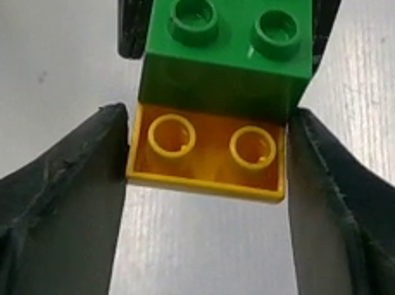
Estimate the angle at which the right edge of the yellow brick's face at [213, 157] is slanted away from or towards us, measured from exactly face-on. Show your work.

Normal (right, down, forward): [0.07, -0.33, -0.94]
Result: Away by 5°

